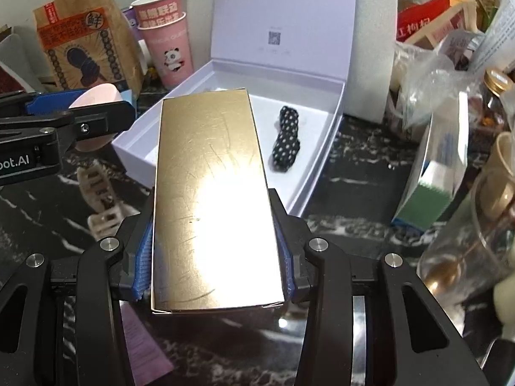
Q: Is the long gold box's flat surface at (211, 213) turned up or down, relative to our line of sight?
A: Up
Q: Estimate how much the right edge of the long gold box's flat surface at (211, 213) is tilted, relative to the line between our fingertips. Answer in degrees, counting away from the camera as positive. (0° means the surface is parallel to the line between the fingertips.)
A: -8
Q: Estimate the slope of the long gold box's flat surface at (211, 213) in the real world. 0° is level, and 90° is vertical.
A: 10°
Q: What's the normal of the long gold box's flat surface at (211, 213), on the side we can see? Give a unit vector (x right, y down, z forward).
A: x=0.01, y=-0.43, z=-0.91
